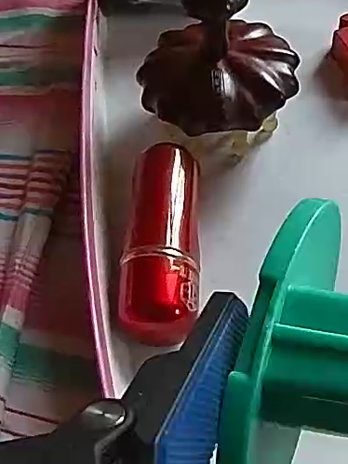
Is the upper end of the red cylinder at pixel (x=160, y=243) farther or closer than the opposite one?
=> Farther
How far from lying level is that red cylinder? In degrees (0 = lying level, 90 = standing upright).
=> 0°
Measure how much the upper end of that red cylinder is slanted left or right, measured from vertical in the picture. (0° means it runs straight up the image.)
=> Right by 4°
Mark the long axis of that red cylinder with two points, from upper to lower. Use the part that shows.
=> (x=169, y=141) and (x=156, y=346)
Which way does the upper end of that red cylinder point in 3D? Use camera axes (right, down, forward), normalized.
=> (0.06, -0.84, 0.54)
